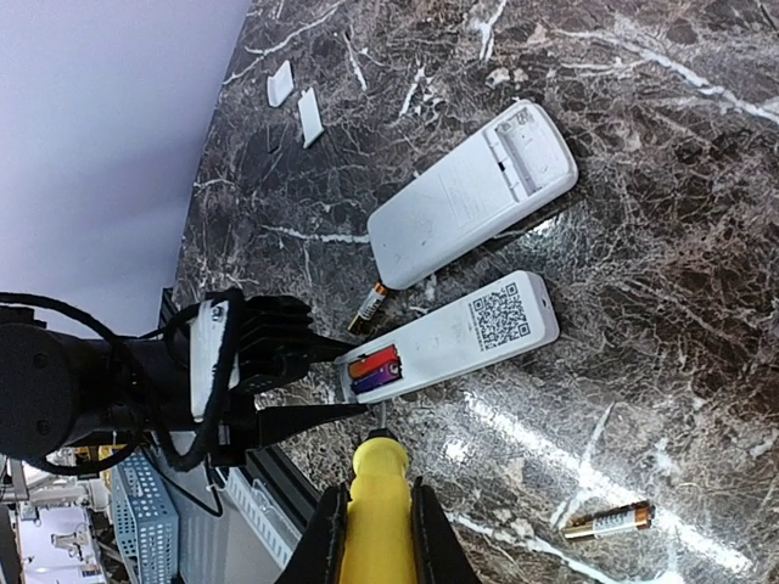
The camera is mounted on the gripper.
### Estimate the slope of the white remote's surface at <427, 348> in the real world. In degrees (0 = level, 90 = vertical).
1°

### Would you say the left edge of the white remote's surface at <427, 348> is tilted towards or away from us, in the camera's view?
Away

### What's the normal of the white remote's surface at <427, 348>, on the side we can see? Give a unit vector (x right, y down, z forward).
x=-0.70, y=-0.06, z=-0.71

